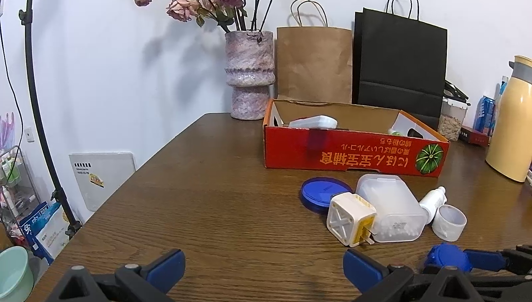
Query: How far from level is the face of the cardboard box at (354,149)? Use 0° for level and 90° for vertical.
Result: 87 deg
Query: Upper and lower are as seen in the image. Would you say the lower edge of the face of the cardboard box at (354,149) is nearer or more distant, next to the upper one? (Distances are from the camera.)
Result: more distant
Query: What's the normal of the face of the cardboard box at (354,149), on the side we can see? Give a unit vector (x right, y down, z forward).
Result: x=-0.06, y=0.43, z=-0.90
